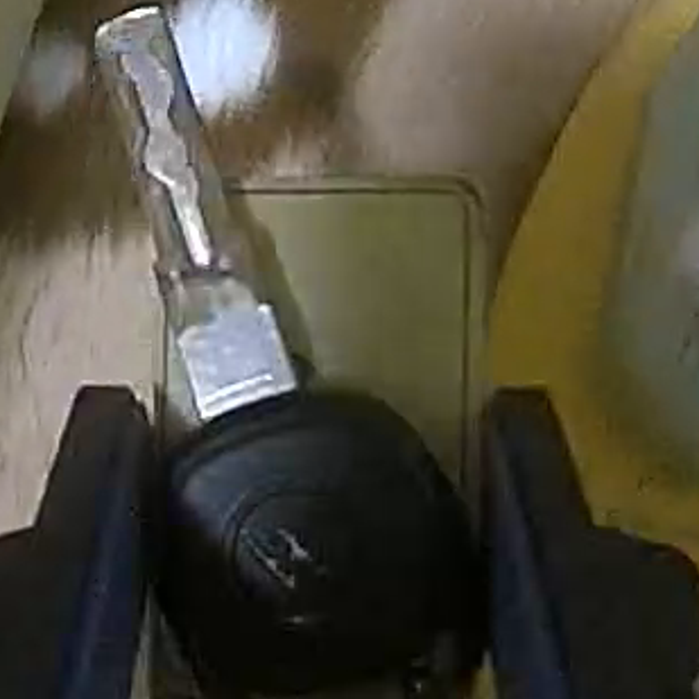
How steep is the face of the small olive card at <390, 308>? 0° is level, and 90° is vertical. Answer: 7°
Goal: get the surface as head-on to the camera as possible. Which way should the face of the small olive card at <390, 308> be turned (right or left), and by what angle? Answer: 0°
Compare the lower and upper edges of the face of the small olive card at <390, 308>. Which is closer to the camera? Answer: lower
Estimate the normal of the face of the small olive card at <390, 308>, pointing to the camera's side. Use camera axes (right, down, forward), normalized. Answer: (-0.02, -0.26, -0.97)
